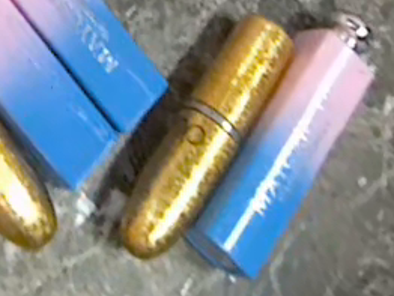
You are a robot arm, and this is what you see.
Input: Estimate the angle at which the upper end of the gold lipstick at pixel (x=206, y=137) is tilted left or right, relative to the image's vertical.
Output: 31° right
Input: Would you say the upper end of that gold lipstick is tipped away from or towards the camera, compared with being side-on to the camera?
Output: Away from the camera
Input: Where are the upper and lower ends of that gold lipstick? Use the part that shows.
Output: (x=275, y=22) and (x=135, y=255)
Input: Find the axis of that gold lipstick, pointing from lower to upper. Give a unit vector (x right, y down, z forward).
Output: (0.54, -0.81, 0.25)
